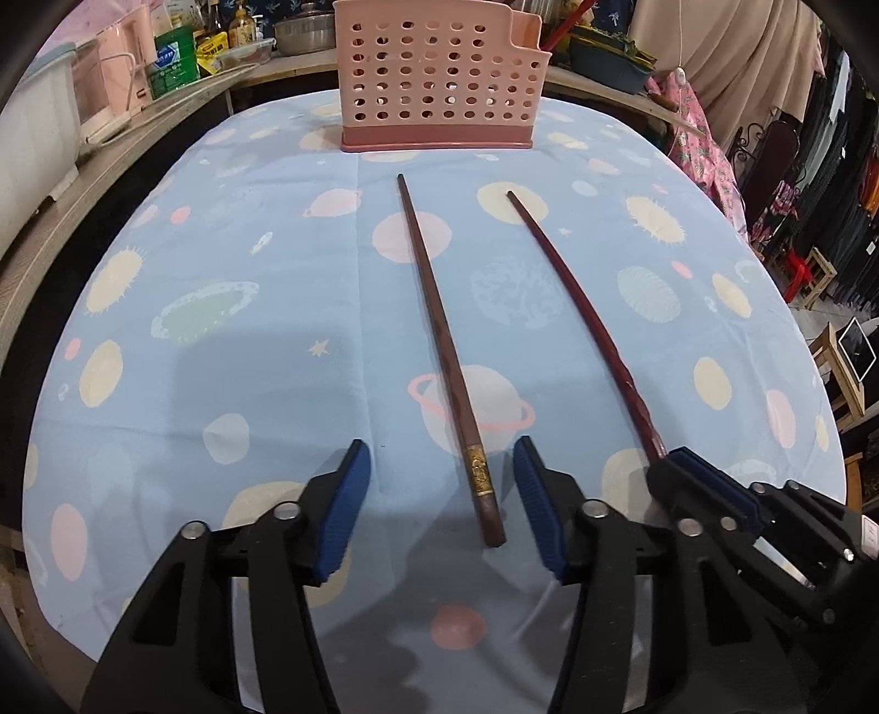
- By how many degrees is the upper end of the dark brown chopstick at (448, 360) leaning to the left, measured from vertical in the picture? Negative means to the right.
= 14
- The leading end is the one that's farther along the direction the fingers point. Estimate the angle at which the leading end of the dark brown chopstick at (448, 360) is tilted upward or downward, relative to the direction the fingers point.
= 44 degrees upward
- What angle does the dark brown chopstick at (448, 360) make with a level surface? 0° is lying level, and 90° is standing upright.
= 0 degrees
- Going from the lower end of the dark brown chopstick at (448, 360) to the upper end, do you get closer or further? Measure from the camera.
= further
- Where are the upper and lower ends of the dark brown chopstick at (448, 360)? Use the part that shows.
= (399, 174) and (496, 547)
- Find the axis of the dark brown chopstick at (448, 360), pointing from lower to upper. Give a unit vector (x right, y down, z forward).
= (-0.21, -0.85, 0.49)
